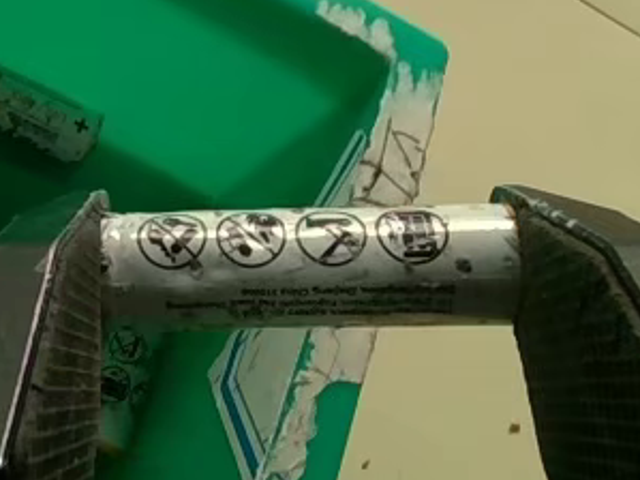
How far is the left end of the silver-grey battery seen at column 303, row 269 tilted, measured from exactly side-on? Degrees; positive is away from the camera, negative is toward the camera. -3
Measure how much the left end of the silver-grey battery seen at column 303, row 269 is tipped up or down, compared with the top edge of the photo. down by 1°
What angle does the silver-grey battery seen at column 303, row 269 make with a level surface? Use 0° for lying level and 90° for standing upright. 29°
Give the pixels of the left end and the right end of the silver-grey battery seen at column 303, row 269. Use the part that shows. column 101, row 272 and column 519, row 265
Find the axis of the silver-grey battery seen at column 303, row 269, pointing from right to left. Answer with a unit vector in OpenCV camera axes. (-1.00, 0.03, -0.07)
